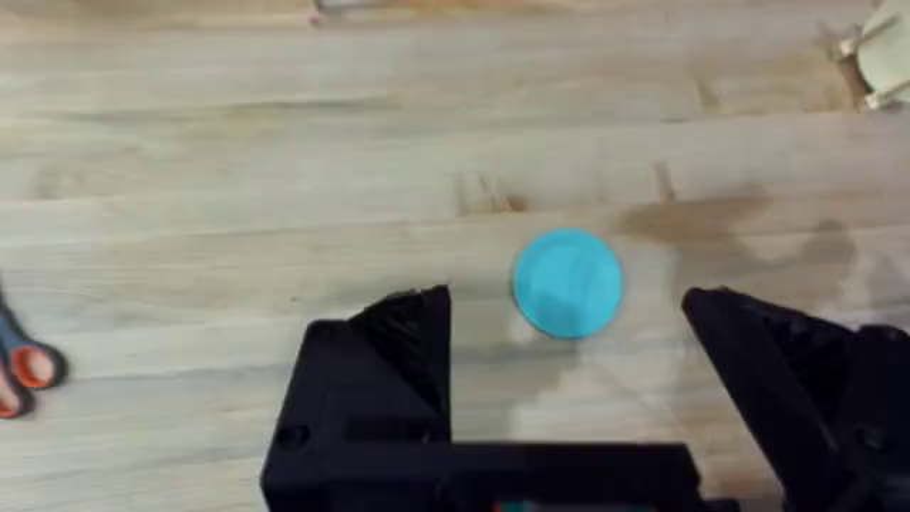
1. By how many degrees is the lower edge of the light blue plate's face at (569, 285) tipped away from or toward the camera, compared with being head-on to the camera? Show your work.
Normal (right, down, forward): x=0.04, y=-0.12, z=-0.99
Result: toward the camera by 4 degrees
